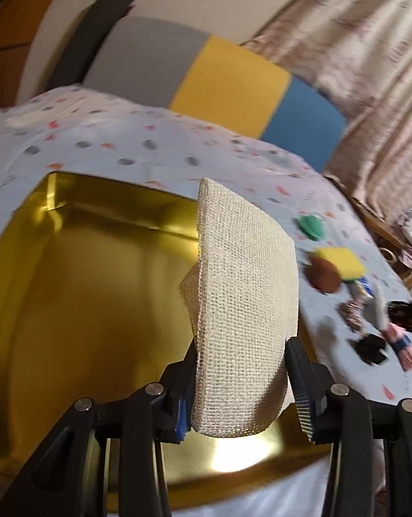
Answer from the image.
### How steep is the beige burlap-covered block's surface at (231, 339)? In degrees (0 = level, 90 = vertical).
24 degrees

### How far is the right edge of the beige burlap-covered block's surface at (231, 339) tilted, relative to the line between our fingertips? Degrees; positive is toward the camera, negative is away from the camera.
-34

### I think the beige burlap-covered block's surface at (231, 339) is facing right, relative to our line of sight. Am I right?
yes

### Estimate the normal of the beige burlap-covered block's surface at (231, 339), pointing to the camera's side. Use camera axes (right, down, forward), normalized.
(0.44, -0.31, -0.84)

